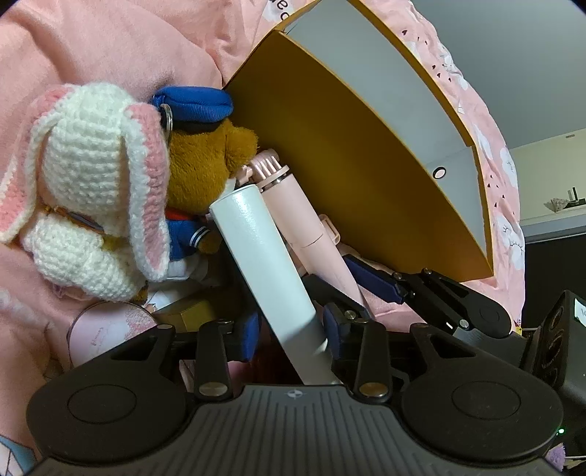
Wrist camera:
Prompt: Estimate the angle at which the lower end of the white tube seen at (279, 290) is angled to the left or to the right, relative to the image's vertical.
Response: right by 26°

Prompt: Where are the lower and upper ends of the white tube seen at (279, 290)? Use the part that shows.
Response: (328, 388) and (233, 191)

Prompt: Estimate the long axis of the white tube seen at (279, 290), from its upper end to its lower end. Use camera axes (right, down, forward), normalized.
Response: x=0.42, y=0.91, z=0.01

